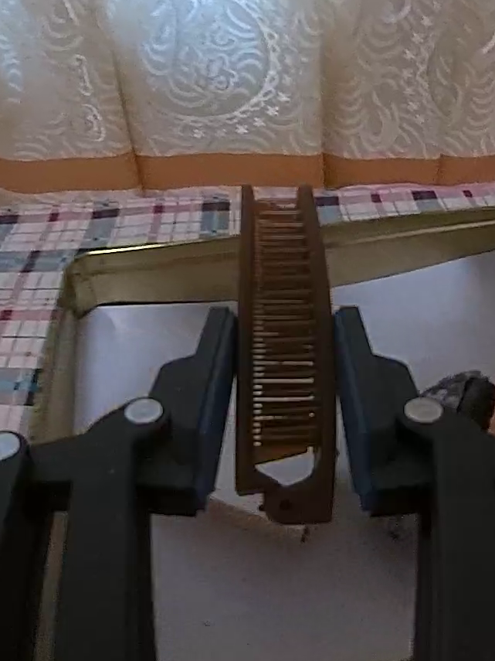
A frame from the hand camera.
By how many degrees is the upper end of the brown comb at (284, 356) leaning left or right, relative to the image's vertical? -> 0 degrees
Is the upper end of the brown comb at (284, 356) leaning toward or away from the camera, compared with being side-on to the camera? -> away
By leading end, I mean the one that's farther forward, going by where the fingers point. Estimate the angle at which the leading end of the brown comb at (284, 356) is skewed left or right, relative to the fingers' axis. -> right by 1 degree
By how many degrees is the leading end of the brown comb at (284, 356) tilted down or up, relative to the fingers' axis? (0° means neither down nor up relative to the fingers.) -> up by 34 degrees
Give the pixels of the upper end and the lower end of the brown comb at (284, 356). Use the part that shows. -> (284, 185) and (283, 524)
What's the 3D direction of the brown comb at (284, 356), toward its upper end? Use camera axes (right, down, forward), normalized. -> [0.05, -0.90, 0.43]
